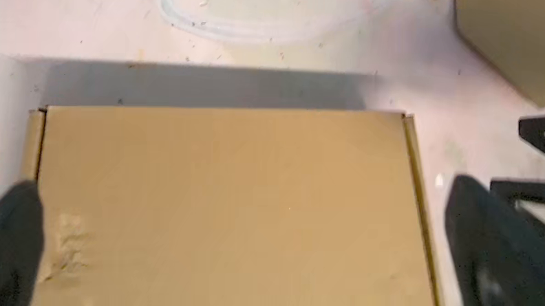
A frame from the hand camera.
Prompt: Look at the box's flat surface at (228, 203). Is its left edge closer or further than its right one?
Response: closer

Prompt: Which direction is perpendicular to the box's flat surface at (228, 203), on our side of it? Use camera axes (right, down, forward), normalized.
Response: [0.40, -0.06, -0.92]

